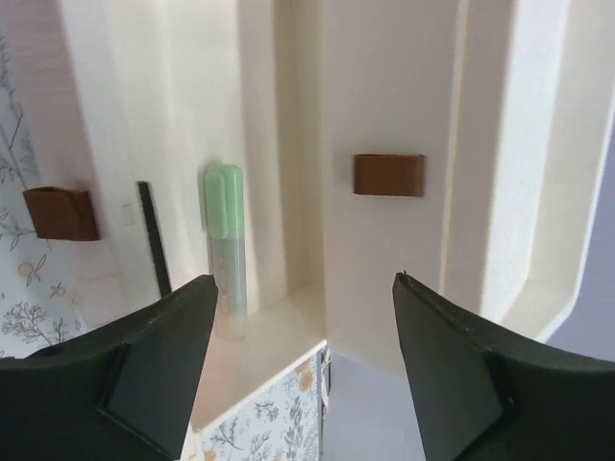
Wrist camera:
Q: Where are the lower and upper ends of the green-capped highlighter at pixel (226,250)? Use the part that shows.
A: (237,338) and (216,163)
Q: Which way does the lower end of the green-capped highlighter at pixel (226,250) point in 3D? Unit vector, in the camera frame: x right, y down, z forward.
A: [0.03, 0.94, 0.34]
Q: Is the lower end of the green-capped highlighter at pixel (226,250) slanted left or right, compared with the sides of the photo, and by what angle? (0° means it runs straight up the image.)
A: 7° right
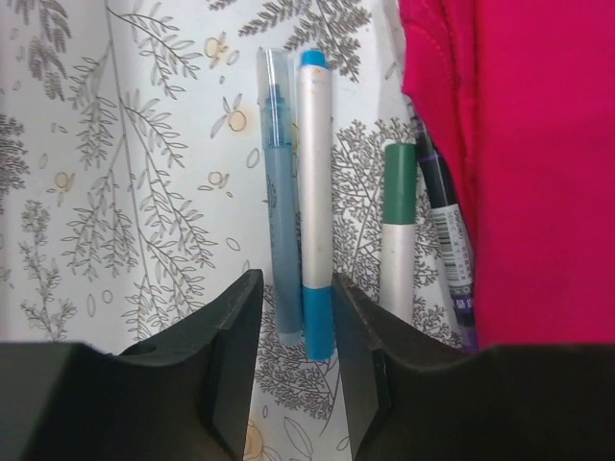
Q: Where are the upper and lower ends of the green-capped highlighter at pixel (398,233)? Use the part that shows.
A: (401,143) and (395,322)
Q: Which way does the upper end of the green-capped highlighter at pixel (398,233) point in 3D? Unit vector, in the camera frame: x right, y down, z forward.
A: [-0.01, -0.99, -0.17]
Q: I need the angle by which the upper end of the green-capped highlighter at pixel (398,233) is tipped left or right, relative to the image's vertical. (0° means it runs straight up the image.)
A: 2° right
